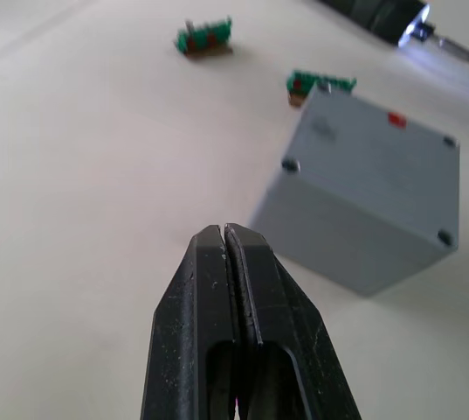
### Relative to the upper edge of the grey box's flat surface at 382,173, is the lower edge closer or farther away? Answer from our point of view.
closer

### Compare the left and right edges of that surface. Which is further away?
right

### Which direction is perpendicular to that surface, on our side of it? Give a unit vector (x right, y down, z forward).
[0.25, -0.54, -0.80]

